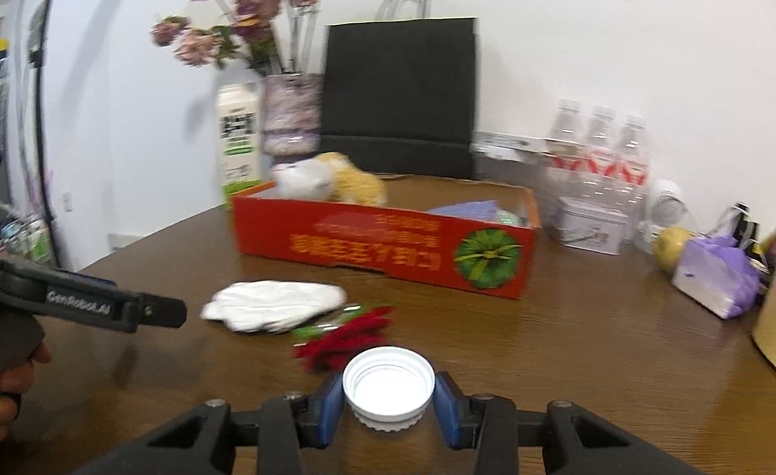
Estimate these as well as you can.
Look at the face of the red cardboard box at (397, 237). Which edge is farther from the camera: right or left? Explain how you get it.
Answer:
Normal (right, down, forward): [-0.31, 0.33, -0.89]
Result: Left.
